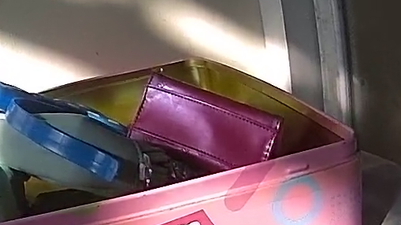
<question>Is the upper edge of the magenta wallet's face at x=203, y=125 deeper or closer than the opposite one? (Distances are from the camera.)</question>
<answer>deeper</answer>
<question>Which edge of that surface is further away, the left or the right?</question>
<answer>the left edge</answer>
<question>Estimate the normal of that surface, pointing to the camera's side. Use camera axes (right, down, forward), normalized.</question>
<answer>x=-0.19, y=-0.23, z=-0.95</answer>
